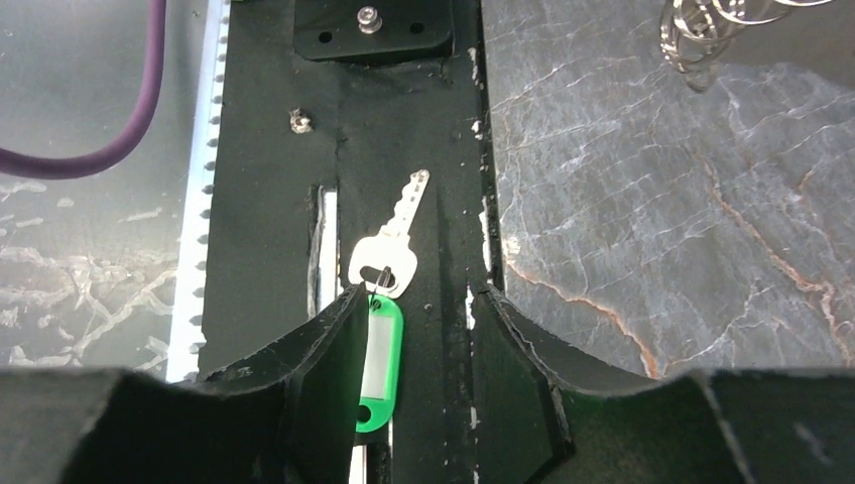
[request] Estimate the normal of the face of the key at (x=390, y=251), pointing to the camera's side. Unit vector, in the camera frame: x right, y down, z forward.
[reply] (-0.06, -0.25, -0.97)
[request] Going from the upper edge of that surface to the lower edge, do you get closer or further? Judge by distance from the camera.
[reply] Closer
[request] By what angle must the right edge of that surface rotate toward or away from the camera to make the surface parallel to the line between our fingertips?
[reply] Turn it away from the camera by 4 degrees
